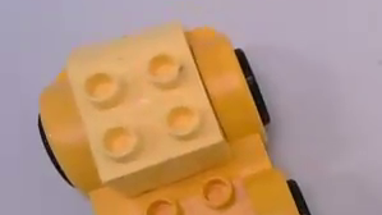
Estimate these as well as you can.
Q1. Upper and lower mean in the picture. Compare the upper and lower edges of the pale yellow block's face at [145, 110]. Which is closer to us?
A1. lower

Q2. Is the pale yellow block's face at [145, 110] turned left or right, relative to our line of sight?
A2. left

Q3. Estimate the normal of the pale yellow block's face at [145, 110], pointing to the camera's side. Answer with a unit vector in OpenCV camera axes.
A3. x=-0.22, y=-0.34, z=-0.91

